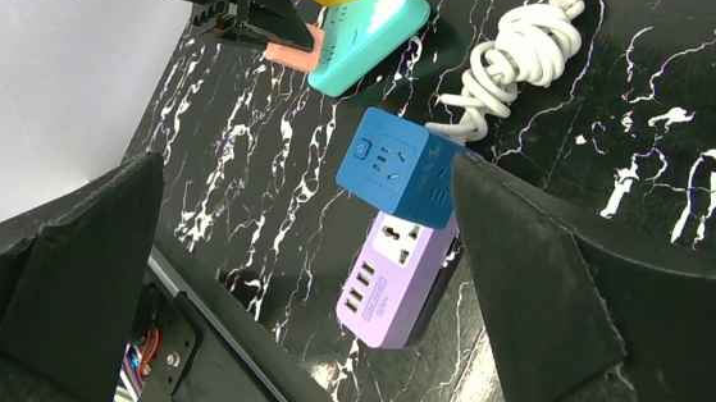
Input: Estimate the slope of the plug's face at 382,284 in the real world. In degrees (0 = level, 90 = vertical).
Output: 2 deg
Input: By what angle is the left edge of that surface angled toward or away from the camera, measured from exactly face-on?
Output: 34 deg away
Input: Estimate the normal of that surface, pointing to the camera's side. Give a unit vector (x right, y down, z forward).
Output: (-0.60, -0.18, -0.78)
